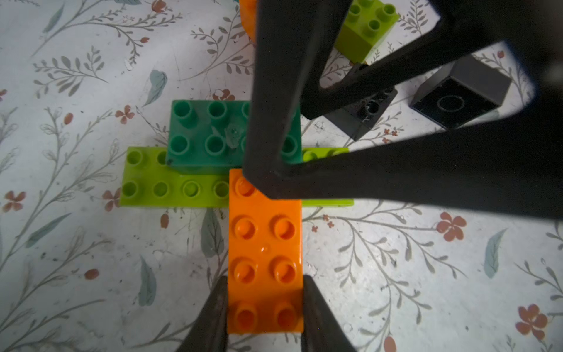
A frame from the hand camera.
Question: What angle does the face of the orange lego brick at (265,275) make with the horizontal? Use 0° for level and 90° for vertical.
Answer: 8 deg

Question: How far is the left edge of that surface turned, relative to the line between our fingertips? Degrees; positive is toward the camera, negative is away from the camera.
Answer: 8

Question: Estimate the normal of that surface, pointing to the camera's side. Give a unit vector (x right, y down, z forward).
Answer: (0.20, -0.22, -0.95)

